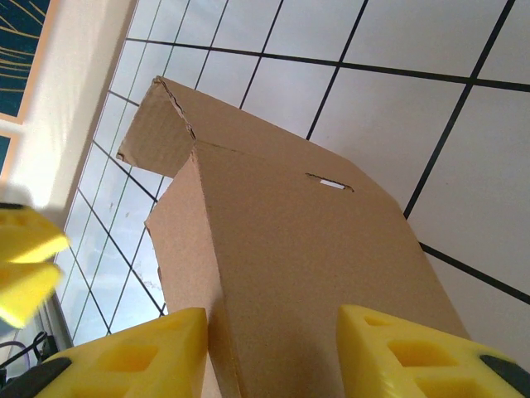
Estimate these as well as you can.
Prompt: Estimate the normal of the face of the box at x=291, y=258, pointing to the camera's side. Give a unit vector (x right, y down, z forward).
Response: x=0.62, y=-0.52, z=-0.59

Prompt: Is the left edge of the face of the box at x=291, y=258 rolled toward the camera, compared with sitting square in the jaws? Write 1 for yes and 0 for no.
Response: 1

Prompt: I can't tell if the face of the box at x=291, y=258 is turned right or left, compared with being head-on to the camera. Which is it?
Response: Right

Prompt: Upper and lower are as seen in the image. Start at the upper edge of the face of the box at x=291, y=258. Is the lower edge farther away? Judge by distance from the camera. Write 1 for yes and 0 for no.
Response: 0

